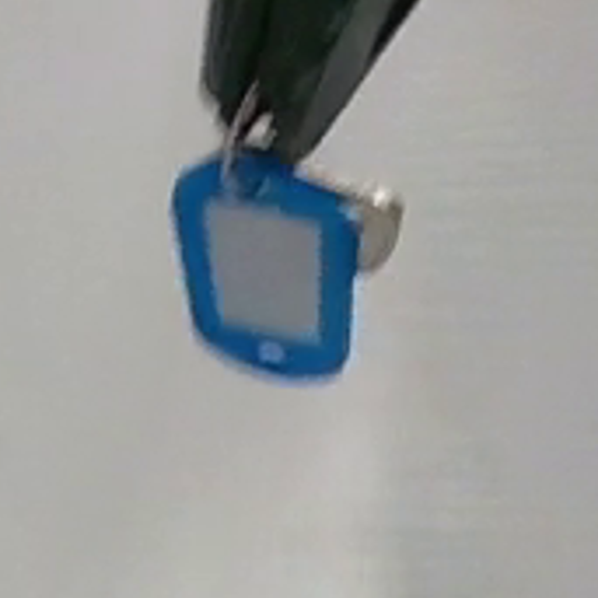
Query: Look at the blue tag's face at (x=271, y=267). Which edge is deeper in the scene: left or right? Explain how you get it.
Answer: Normal (right, down, forward): [-0.29, 0.75, -0.59]
Result: the left edge
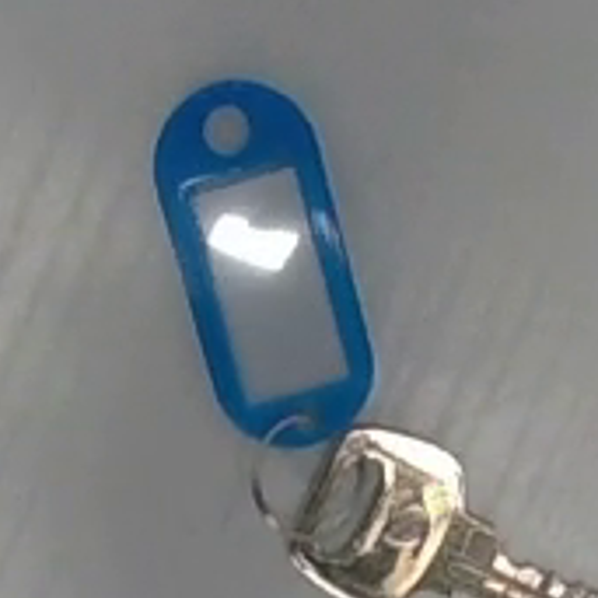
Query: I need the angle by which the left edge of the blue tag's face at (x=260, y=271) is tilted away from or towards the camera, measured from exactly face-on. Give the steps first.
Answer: Normal (right, down, forward): [0.05, 0.04, -1.00]
Result: towards the camera by 1 degree
